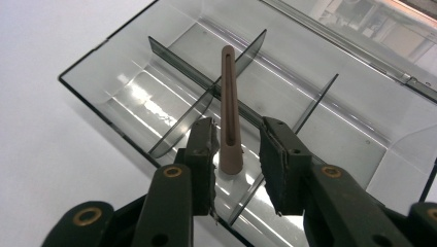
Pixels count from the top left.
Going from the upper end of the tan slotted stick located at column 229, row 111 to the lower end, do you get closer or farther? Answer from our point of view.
closer
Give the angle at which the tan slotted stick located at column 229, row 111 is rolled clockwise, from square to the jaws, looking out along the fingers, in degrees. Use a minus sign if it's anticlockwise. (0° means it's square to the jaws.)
-2
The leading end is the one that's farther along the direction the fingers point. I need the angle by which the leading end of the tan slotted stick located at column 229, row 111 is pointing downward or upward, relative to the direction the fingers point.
65° up
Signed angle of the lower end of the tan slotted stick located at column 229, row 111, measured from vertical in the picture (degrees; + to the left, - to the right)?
-2
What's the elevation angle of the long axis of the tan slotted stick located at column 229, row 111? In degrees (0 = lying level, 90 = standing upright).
12°
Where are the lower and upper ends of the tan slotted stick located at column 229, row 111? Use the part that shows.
column 232, row 175 and column 227, row 45
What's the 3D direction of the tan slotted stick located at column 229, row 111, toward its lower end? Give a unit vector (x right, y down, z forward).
(0.03, 0.99, -0.13)
